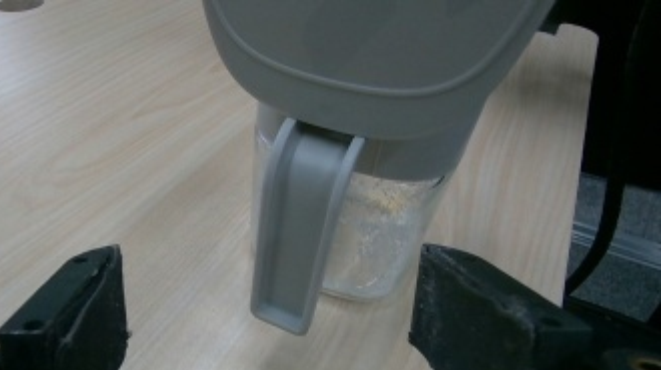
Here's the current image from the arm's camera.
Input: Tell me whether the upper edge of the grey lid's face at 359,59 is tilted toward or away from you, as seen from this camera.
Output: toward
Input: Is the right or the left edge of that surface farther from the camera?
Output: left
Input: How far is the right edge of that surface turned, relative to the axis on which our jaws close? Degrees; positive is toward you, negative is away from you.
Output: 25
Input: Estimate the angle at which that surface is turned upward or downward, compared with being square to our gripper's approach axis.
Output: 22 degrees down
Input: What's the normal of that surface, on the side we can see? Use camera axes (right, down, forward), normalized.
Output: (-0.26, 0.49, -0.83)
